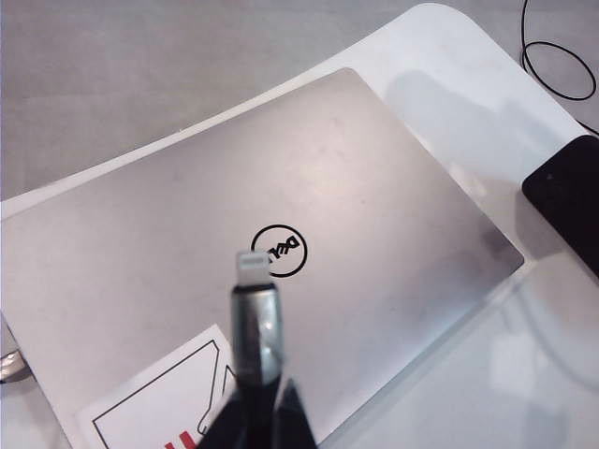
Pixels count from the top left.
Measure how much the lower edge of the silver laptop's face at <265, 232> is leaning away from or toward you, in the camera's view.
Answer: Toward me by 24 degrees.
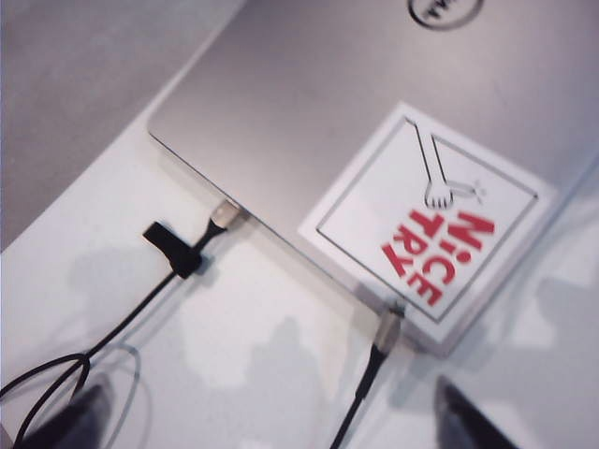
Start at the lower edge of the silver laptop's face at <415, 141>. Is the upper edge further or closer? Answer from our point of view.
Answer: Further.
